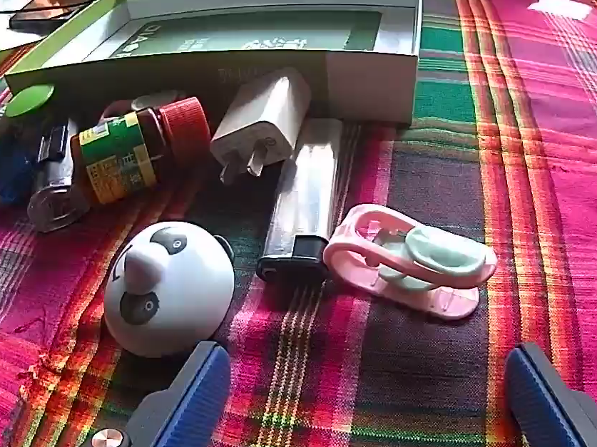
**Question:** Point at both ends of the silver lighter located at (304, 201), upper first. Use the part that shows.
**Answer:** (324, 116) and (286, 286)

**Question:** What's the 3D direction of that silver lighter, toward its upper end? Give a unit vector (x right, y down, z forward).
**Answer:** x=0.16, y=-0.75, z=0.65

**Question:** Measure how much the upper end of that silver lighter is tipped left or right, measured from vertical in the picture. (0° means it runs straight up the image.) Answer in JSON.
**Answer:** {"direction": "right", "degrees": 12}

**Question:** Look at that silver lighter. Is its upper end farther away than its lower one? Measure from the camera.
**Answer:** yes

